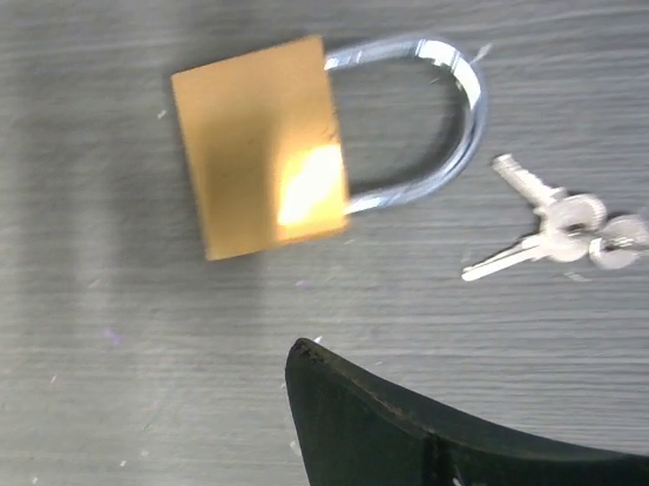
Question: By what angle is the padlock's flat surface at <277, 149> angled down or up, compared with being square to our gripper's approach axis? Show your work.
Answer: Normal (right, down, forward): [0.15, 0.22, -0.96]
Fingers: [-0.23, -0.71, 0.67]
Result: Up by 32°.

